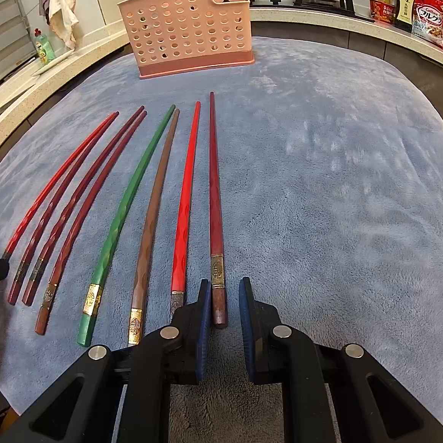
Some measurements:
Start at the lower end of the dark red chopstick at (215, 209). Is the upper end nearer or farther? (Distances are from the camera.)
Farther
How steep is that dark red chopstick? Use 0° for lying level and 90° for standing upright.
0°
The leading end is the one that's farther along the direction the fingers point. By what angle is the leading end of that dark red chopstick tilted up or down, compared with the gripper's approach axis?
43° up
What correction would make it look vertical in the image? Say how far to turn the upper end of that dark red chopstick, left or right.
Turn it 2° right
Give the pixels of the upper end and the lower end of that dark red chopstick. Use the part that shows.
(212, 91) and (220, 328)
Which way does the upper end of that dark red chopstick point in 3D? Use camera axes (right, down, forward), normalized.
[-0.04, -0.83, 0.55]
